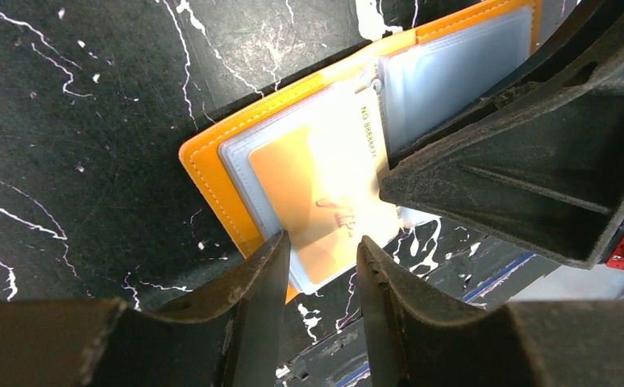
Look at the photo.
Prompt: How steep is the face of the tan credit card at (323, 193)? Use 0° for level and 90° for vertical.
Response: 3°

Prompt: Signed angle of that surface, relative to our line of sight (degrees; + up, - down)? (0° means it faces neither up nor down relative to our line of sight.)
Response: -30

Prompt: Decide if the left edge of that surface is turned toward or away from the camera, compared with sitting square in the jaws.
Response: toward

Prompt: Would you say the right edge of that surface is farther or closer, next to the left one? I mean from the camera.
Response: farther

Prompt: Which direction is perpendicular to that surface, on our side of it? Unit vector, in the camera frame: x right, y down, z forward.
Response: x=0.41, y=0.45, z=-0.79

